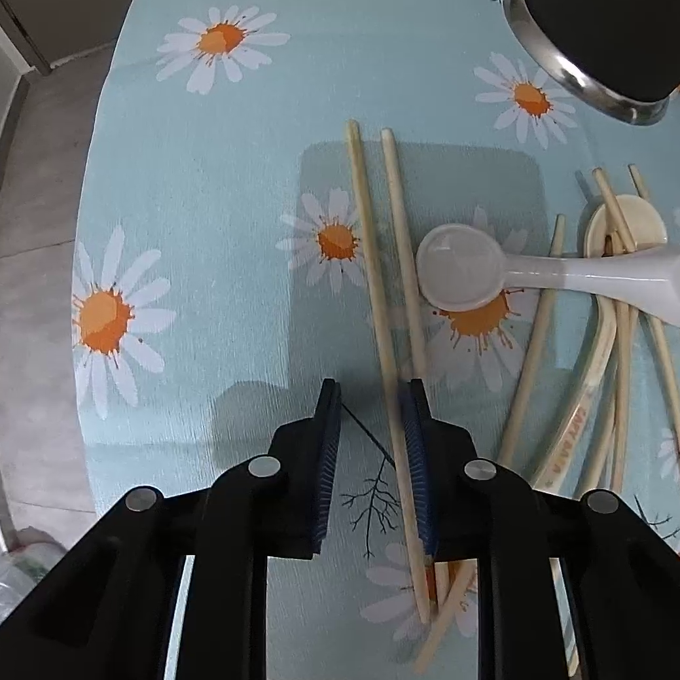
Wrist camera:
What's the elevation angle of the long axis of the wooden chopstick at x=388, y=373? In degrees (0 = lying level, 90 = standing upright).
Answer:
0°
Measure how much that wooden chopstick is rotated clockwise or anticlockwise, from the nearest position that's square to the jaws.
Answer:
9° anticlockwise
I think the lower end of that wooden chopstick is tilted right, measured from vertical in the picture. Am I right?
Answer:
Yes
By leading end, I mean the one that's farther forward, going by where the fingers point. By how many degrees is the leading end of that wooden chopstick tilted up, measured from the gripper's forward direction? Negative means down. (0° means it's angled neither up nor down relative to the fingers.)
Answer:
64
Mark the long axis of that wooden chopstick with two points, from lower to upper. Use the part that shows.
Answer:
x=424, y=623 and x=351, y=119
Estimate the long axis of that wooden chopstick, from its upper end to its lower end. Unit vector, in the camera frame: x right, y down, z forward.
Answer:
(0.13, 0.99, -0.07)
